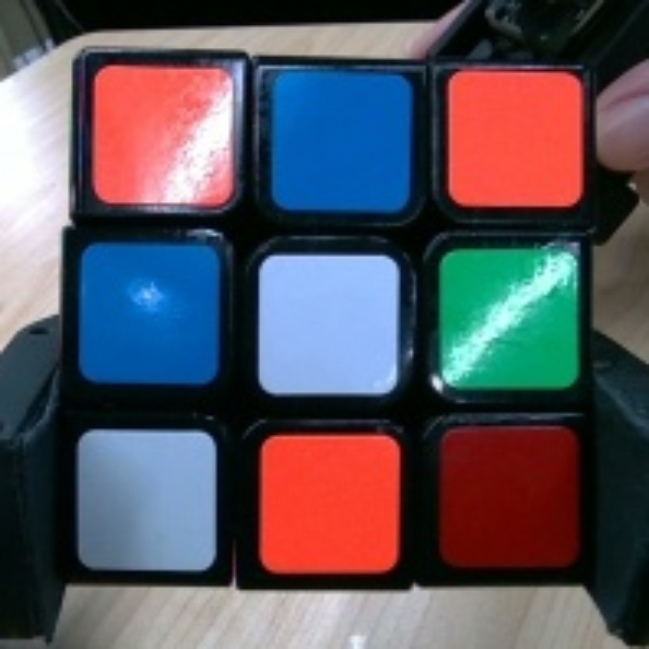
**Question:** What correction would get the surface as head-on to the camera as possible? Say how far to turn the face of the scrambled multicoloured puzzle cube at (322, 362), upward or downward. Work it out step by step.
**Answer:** Normal (right, down, forward): [0.13, -0.10, -0.99]
Result: turn it down by 3 degrees

